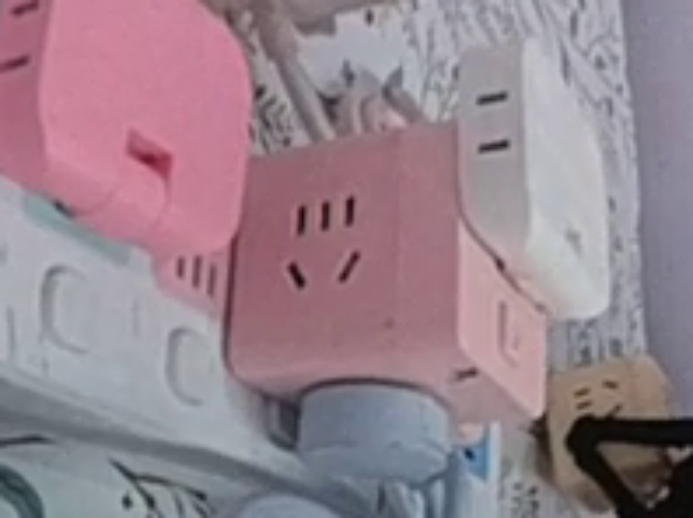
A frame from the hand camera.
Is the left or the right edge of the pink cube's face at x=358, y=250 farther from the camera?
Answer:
left
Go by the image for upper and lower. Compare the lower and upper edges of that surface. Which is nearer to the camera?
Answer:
lower
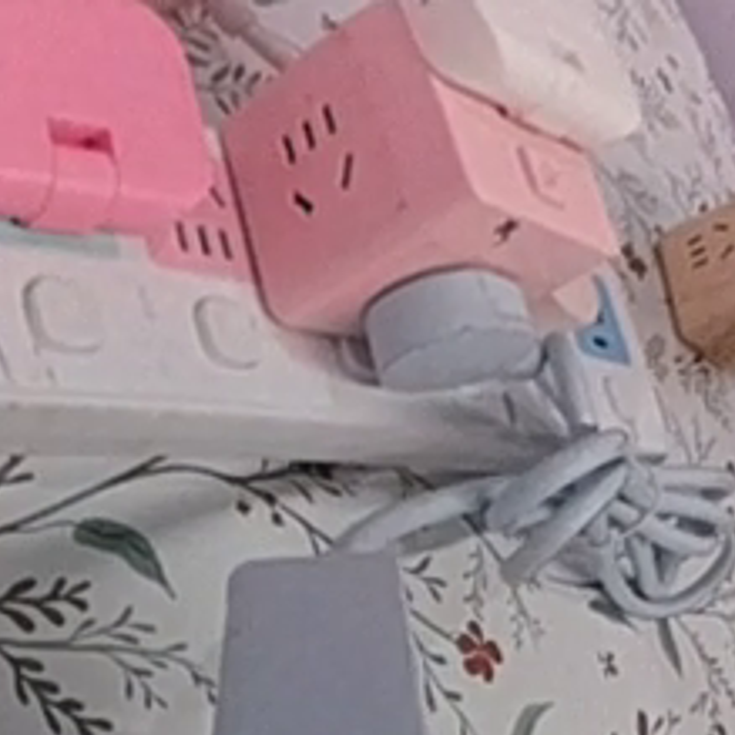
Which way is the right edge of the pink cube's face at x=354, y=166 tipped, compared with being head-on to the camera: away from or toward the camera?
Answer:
toward
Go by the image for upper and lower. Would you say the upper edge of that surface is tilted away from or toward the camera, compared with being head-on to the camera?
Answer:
away
